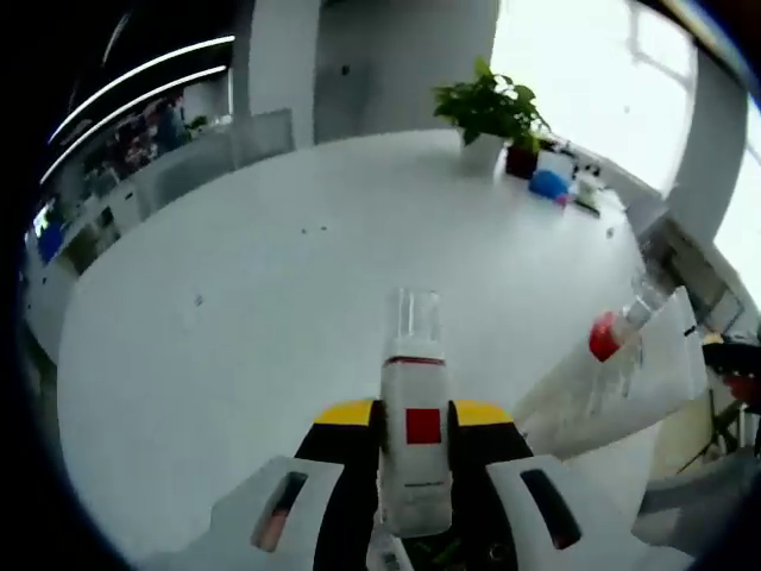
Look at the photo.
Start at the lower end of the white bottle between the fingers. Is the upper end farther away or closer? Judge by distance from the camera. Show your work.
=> Ends: upper 411,288; lower 420,536
Axis, lower to upper (right, down, forward): [0.03, -0.80, 0.60]
Result: farther away
